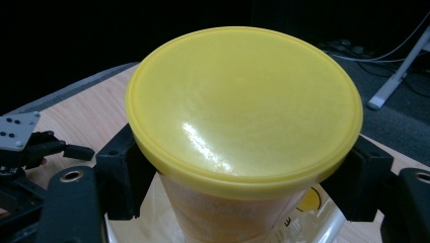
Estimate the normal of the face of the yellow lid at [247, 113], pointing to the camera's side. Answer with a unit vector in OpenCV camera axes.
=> x=0.01, y=-0.60, z=-0.80
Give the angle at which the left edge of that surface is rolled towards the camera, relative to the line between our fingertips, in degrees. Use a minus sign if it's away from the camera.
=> 0
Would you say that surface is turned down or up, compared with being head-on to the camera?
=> up
